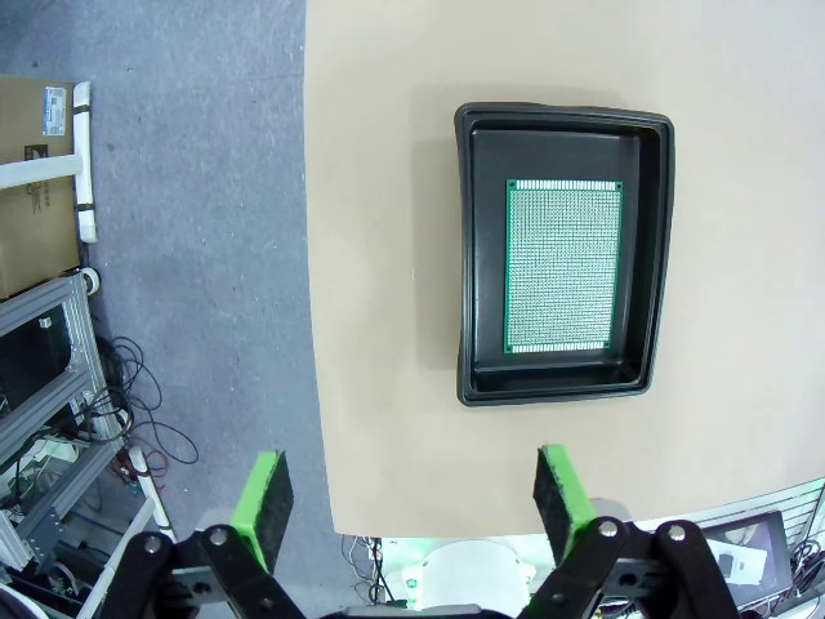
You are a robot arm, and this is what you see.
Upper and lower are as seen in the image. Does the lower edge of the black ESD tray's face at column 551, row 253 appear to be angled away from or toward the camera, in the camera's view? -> away
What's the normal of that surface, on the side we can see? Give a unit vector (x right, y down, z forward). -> x=-0.02, y=0.34, z=-0.94
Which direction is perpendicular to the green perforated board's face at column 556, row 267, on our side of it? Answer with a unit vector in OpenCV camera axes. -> x=-0.02, y=0.34, z=-0.94
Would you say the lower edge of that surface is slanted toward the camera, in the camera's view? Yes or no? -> no
